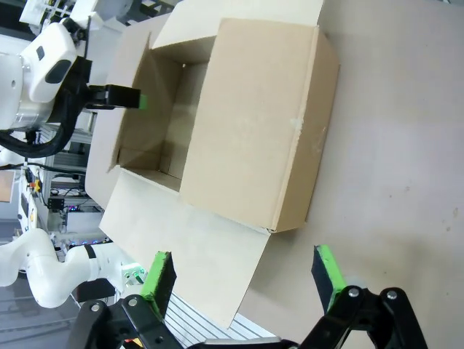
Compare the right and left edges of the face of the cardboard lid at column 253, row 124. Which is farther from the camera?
The left edge.
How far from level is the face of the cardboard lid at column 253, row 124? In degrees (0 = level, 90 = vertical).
17°.
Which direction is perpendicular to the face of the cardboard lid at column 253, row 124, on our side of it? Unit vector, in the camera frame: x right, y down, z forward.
(-0.33, 0.00, -0.94)
